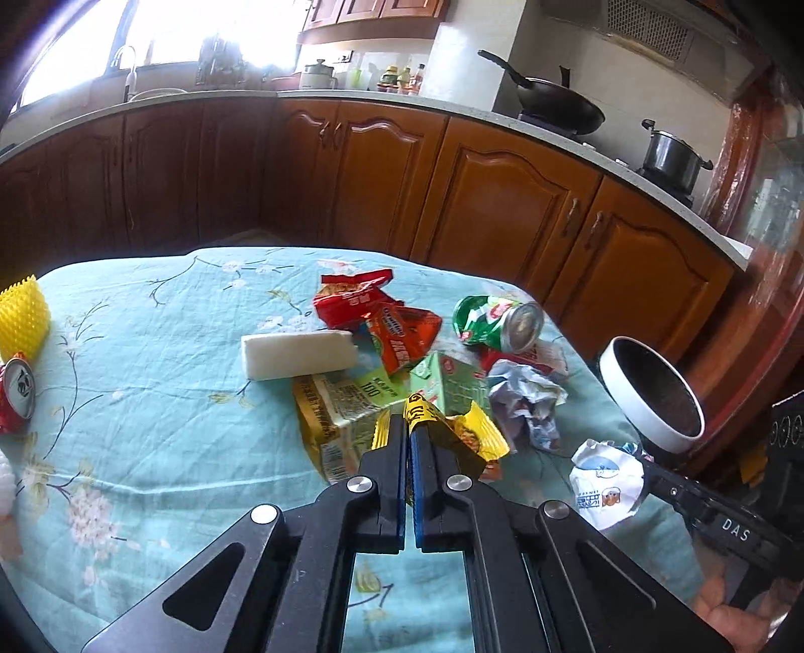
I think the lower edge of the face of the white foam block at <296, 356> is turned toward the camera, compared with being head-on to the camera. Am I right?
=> No.
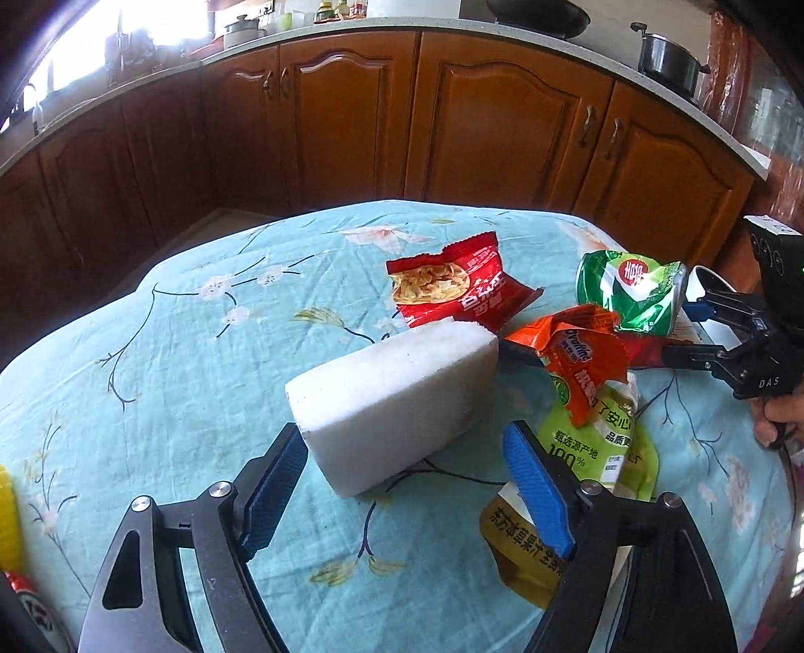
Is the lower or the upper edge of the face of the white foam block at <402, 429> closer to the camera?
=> The upper edge.
